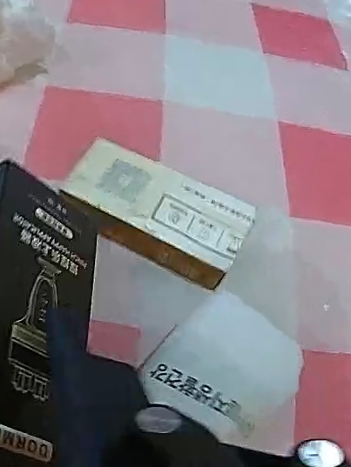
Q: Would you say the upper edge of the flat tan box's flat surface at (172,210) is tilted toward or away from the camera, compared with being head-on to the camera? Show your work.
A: Normal (right, down, forward): (0.19, -0.51, -0.84)
Result: Away.
